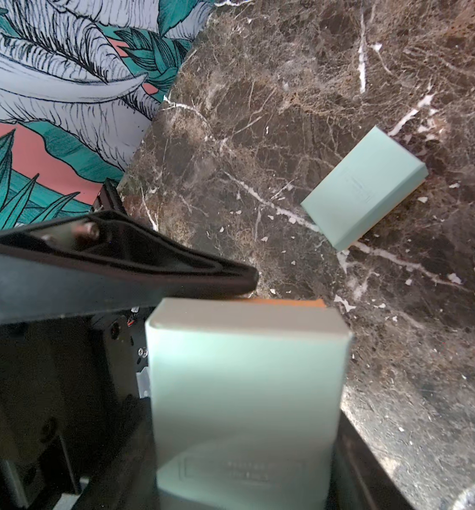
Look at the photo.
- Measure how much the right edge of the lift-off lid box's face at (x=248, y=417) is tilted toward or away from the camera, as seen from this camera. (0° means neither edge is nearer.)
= 2 deg toward.
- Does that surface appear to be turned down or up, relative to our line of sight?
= Down.
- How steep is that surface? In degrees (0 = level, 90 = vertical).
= 45 deg.
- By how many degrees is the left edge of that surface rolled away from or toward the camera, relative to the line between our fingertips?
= 3 deg away.
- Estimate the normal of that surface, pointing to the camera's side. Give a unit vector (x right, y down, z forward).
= x=-0.06, y=0.19, z=-0.98
